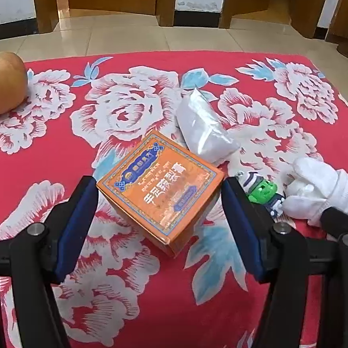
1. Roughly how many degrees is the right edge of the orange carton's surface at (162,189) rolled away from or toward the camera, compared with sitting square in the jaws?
Toward the camera by 4 deg
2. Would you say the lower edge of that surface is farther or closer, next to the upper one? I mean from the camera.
Closer
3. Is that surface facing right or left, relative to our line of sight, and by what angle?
Left by 4 deg
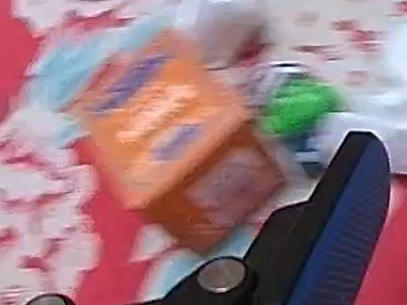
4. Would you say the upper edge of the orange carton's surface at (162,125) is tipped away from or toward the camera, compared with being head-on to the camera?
Away from the camera
